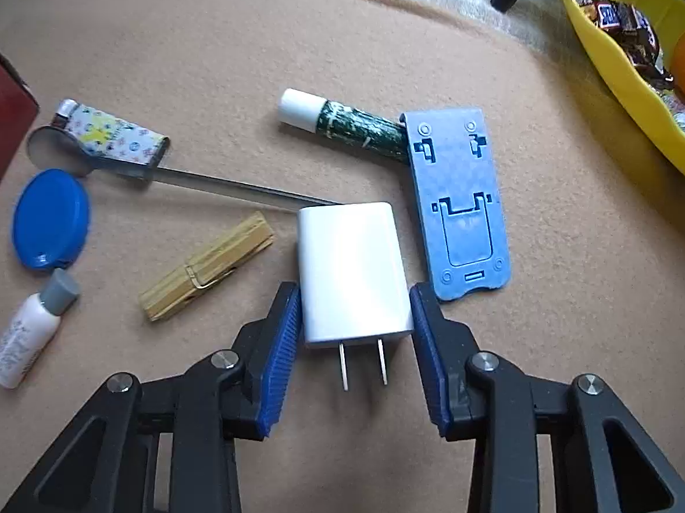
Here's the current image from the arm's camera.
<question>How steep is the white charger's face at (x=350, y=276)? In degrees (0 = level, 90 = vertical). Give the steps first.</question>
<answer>Normal (right, down, forward): x=0.03, y=-0.31, z=-0.95
Up: x=0.05, y=-0.19, z=-0.98
Result: 7 degrees</answer>
